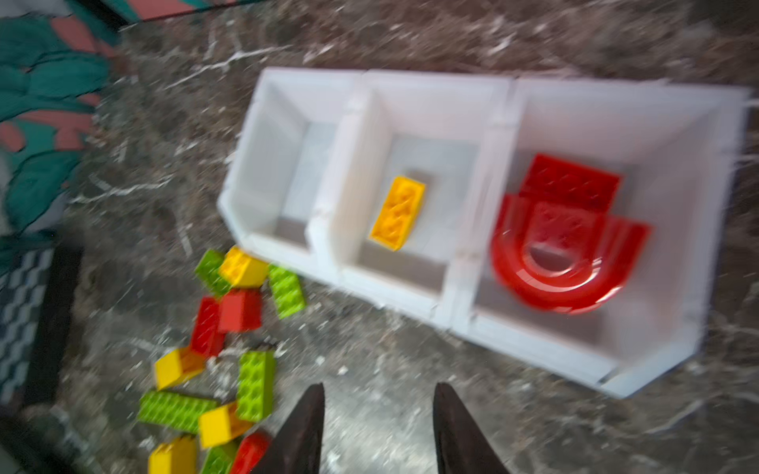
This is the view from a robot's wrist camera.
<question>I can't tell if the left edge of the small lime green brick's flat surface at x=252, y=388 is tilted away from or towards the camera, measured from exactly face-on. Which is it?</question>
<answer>Away from the camera.</answer>
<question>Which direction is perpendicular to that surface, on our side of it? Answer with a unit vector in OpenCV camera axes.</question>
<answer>[-0.28, -0.21, -0.94]</answer>
